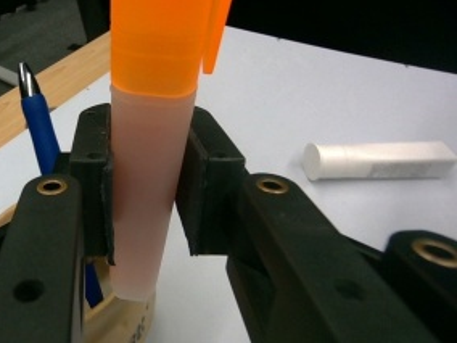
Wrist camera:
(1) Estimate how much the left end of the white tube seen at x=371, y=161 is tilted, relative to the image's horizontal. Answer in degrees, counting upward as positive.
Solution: 0
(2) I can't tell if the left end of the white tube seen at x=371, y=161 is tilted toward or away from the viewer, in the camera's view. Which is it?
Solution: Toward
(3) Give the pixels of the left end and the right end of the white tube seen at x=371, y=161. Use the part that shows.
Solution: x=303, y=161 and x=456, y=161
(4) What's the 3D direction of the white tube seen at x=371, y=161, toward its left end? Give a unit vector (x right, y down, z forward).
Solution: (-0.97, 0.01, -0.25)
